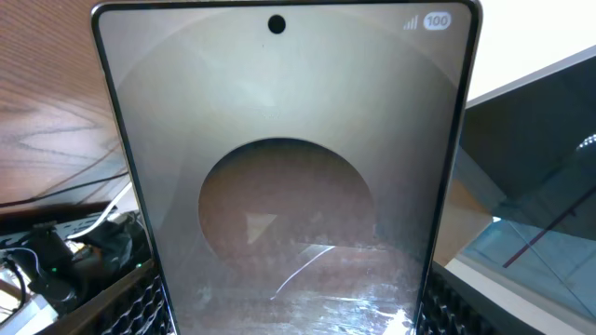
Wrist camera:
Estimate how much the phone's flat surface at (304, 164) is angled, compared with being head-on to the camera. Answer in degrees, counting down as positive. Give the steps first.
Normal (right, down, forward): [-0.04, 0.39, -0.92]
Result: 23
